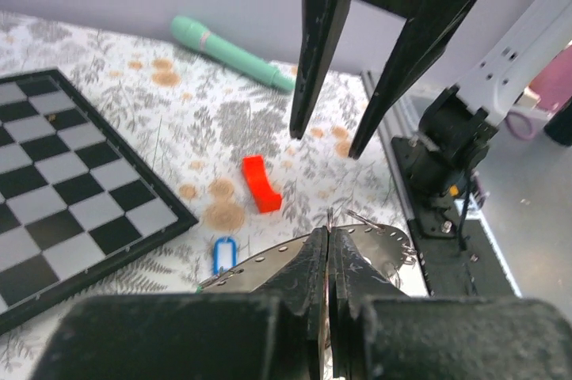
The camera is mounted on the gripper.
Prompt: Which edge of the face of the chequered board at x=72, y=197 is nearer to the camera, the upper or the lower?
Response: the lower edge

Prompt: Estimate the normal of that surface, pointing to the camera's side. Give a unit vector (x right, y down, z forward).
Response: x=0.16, y=-0.65, z=-0.74

